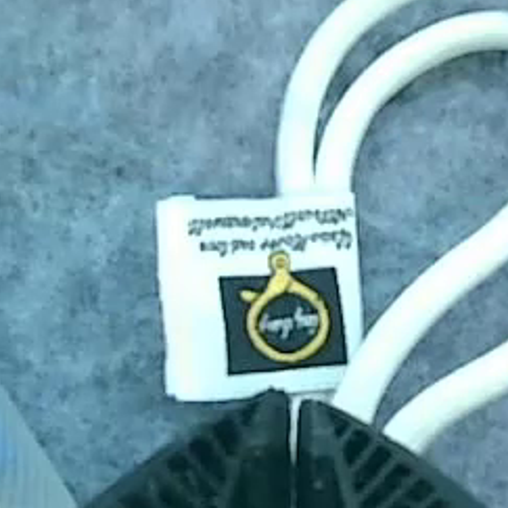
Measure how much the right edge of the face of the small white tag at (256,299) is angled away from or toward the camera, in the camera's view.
7° toward the camera
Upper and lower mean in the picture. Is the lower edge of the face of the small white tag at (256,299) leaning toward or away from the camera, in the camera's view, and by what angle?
1° toward the camera
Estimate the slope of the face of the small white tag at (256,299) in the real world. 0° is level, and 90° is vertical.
8°
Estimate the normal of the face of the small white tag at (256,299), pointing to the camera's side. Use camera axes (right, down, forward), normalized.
(-0.13, -0.06, -0.99)
